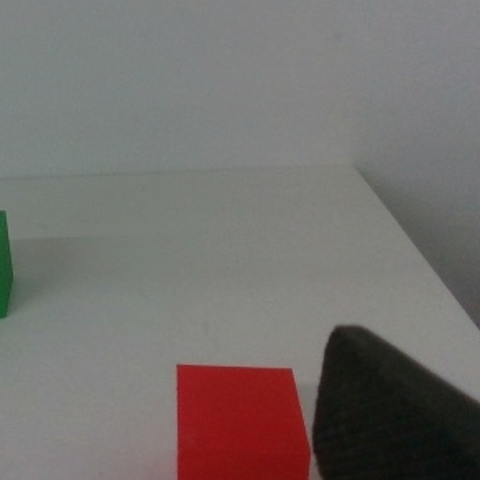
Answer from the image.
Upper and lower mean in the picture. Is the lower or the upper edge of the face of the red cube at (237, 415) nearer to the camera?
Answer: The lower edge.
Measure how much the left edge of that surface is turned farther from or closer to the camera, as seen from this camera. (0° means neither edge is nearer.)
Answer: 7 degrees closer to the camera.
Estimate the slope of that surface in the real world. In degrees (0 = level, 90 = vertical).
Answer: 1 degree.
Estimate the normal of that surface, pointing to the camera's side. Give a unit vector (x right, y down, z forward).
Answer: x=0.07, y=-0.87, z=-0.49
